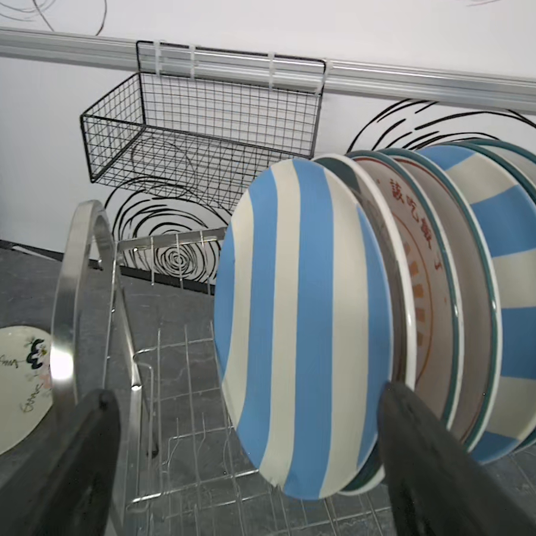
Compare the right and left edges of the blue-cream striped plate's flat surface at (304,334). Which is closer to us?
the right edge
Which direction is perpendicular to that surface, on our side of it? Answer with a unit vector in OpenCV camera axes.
x=-0.85, y=-0.03, z=-0.53
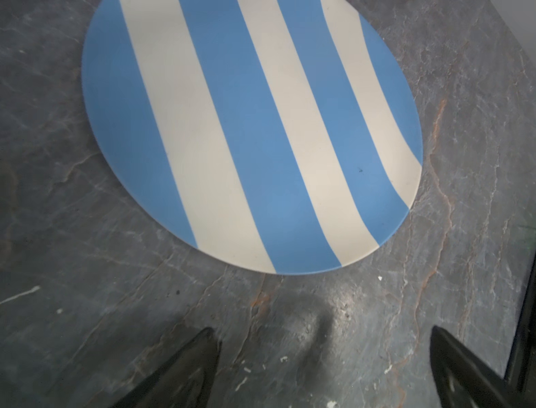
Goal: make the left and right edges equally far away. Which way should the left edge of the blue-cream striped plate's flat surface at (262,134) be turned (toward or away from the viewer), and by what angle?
turn it 10° away from the viewer
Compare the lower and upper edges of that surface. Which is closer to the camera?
the lower edge
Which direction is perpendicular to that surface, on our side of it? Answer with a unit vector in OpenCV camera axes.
x=0.15, y=-0.27, z=-0.95
